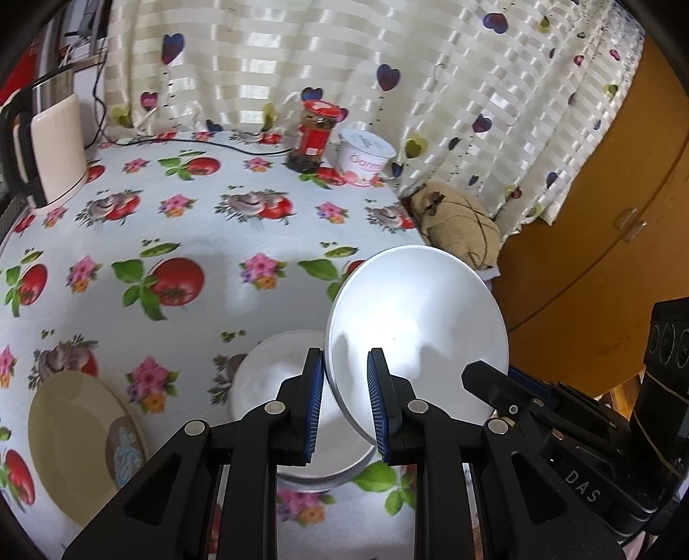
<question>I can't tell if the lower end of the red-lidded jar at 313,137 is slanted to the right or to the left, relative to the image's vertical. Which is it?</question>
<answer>Left.</answer>
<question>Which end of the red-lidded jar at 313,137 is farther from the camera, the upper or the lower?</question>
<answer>Lower.</answer>
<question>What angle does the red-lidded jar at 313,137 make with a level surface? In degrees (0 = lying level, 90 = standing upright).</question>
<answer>89°.</answer>
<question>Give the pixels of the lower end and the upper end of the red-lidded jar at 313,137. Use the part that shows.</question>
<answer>301,172 and 325,101</answer>
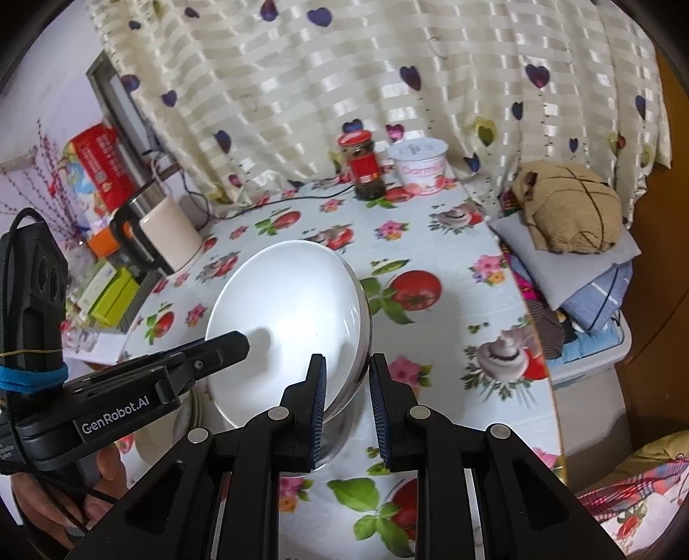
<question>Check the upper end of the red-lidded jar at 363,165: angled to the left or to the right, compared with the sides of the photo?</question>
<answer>Left.</answer>
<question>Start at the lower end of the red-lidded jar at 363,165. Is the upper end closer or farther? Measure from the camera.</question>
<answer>Closer.</answer>
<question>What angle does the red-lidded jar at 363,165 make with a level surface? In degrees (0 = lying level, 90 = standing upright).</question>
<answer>89°.</answer>
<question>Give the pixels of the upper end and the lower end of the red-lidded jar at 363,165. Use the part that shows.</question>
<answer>353,131 and 373,199</answer>
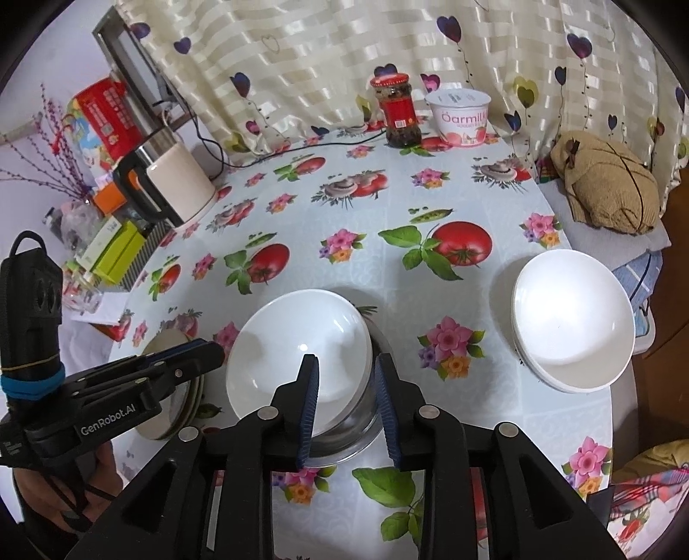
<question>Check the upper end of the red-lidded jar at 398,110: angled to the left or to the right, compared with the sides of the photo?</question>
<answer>Left.</answer>
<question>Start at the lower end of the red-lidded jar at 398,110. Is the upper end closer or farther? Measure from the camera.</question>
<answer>Closer.</answer>
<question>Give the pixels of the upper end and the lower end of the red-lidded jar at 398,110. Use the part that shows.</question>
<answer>389,74 and 405,147</answer>
